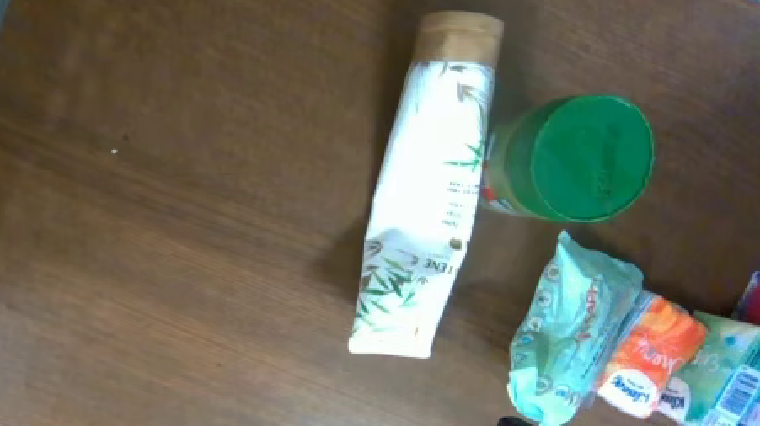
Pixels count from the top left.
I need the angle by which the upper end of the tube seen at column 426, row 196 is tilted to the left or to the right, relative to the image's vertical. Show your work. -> Ends: upper column 468, row 12; lower column 388, row 362
Result: To the right by 13°
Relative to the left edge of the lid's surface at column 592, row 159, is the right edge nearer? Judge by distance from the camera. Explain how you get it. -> Normal (right, down, forward): x=0.31, y=0.07, z=-0.95
Result: No
